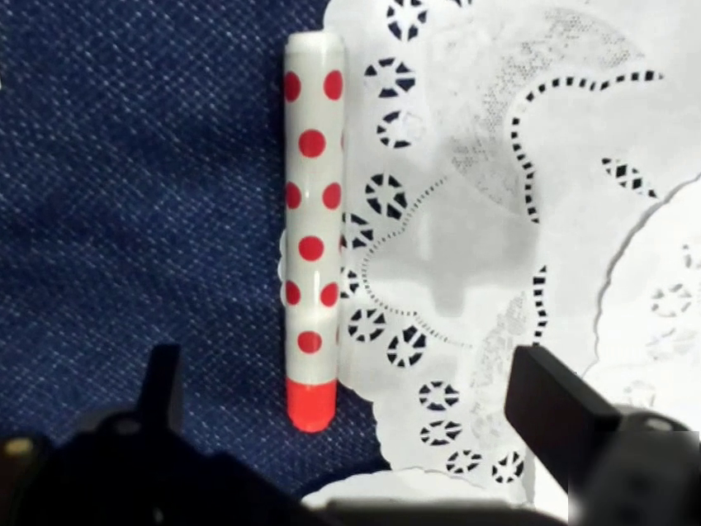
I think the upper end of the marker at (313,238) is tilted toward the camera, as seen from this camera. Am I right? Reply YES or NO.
YES
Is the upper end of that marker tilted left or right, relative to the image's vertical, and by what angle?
Right by 1 degree
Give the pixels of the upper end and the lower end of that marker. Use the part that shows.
(318,32) and (308,431)
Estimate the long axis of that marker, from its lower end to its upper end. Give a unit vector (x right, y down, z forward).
(0.04, -0.95, -0.31)
